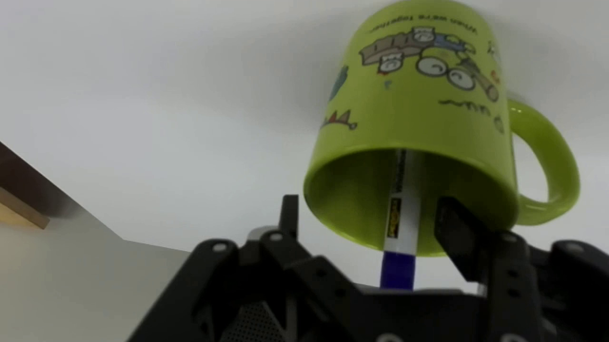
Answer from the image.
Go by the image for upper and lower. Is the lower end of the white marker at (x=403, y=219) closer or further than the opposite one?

Closer

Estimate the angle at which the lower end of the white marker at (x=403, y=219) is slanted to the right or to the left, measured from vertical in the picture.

6° left

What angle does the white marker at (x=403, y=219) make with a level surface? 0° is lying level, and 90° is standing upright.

76°

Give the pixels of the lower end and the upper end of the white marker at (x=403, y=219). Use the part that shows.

(x=396, y=290) and (x=410, y=150)

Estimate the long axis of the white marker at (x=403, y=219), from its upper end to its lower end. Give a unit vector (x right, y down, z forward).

x=-0.20, y=0.91, z=-0.36

